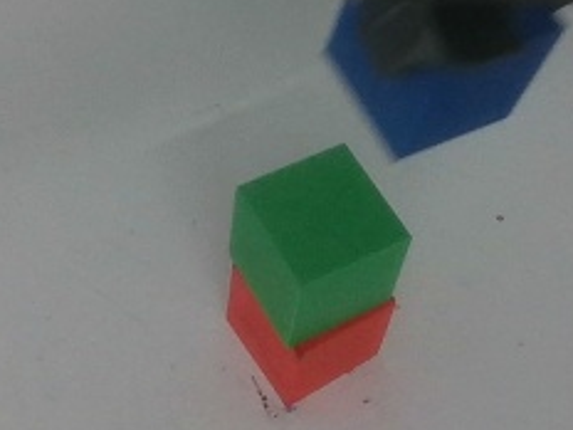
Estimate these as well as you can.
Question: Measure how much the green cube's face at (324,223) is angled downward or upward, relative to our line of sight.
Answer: upward by 32°

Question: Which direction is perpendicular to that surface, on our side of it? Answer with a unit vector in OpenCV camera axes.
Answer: (0.09, -0.53, -0.84)

